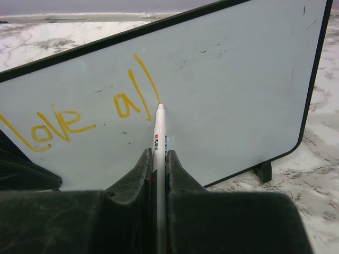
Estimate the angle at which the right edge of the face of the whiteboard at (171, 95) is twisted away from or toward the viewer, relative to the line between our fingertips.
away by 16°

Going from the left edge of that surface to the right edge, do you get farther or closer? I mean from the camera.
farther

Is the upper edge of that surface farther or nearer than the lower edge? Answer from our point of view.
nearer

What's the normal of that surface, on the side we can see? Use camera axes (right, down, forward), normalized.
[0.26, 0.56, -0.79]

